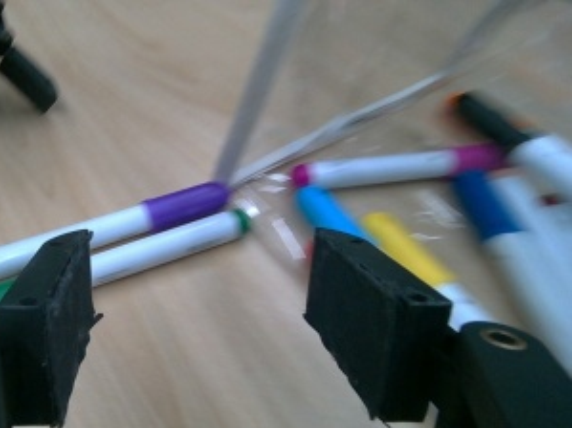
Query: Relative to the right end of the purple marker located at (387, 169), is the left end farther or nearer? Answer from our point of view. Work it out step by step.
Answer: Ends: left (293, 179); right (502, 156)
Axis, right to left (right, down, forward): [-0.93, 0.11, -0.36]
Result: Nearer.
